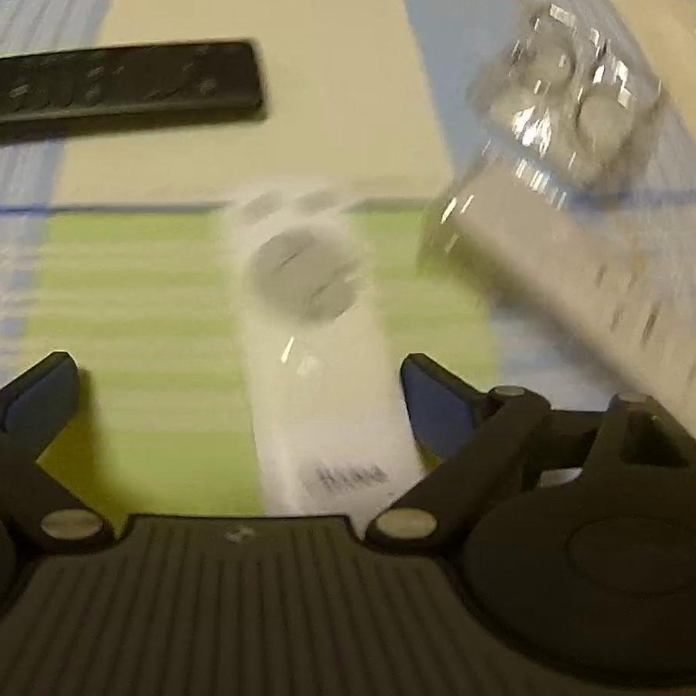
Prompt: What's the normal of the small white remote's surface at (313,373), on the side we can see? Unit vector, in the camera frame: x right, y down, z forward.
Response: x=0.15, y=-0.37, z=-0.92

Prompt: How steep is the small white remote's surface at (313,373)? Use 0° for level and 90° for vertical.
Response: 1 deg.

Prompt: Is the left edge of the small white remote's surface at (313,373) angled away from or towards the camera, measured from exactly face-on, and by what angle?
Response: Towards the camera by 6 deg.

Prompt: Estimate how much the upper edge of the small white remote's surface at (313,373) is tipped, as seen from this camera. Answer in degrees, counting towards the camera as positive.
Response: -19

